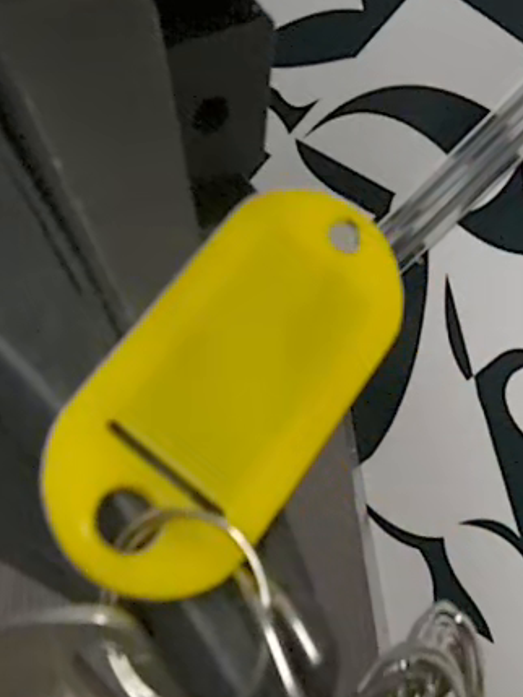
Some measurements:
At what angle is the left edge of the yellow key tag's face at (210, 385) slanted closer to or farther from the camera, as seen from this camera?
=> closer to the camera by 15°
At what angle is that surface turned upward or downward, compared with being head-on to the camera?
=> upward by 18°
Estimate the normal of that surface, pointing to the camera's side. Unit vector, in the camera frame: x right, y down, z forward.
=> x=0.29, y=-0.33, z=-0.90
